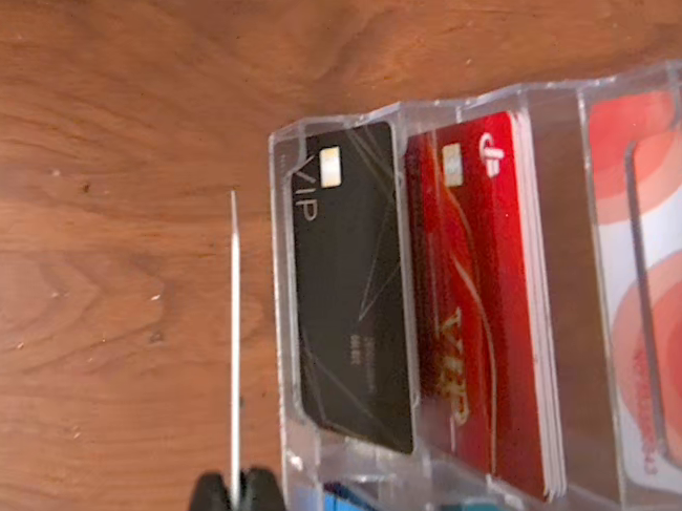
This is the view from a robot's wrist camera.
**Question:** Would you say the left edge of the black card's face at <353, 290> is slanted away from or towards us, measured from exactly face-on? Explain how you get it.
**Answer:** Normal (right, down, forward): x=-0.74, y=0.04, z=-0.67
Result: away

